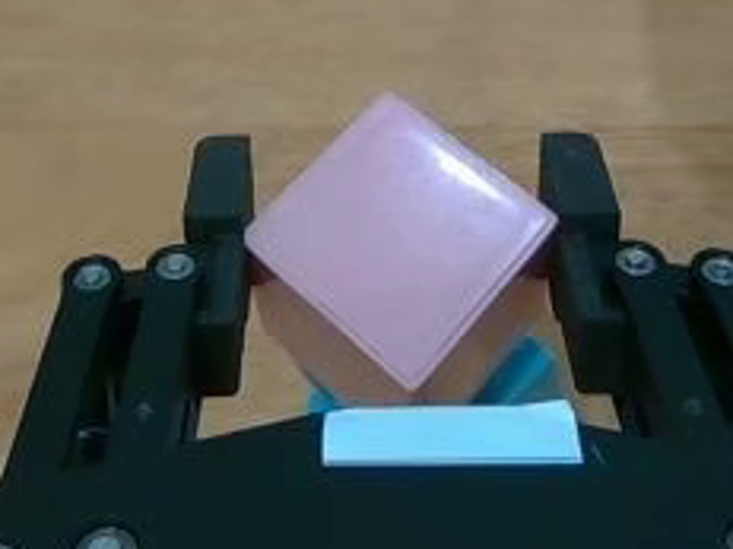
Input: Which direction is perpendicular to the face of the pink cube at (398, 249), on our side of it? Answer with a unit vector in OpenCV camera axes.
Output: [-0.03, -0.40, -0.92]
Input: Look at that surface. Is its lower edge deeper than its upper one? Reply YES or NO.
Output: NO
